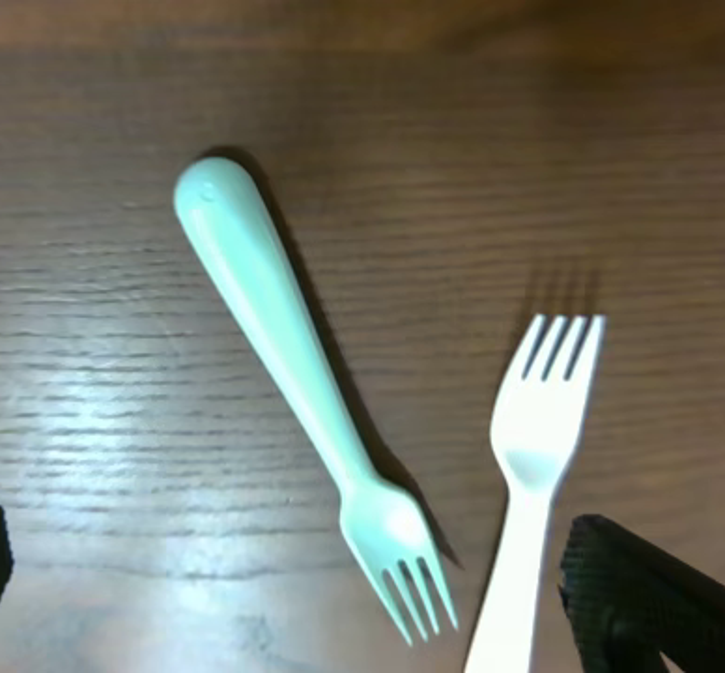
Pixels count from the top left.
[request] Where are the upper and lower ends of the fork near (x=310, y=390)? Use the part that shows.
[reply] (x=195, y=163) and (x=435, y=636)
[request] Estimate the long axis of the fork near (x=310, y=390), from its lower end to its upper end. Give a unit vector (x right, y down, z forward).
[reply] x=-0.39, y=-0.86, z=-0.33
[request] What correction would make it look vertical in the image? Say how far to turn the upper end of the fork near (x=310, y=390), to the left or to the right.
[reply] turn it right by 27°
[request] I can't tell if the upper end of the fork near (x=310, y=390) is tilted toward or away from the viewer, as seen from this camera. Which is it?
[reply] toward
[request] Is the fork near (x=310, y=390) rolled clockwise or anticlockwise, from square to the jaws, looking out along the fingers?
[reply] anticlockwise
